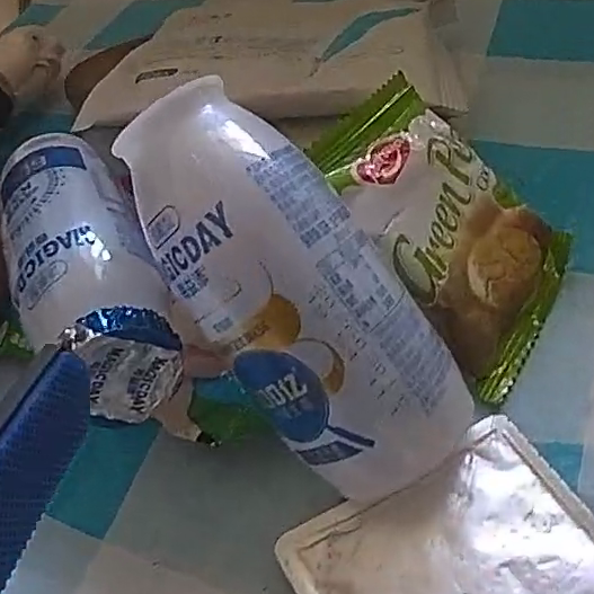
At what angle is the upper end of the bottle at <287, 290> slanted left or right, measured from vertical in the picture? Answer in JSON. {"direction": "left", "degrees": 35}
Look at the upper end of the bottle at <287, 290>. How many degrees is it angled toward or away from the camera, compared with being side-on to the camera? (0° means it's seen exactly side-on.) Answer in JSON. {"direction": "toward", "degrees": 2}
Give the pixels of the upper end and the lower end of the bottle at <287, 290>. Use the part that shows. <159, 99> and <424, 475>
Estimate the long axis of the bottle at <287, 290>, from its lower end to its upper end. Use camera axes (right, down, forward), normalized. (-0.57, -0.82, -0.04)
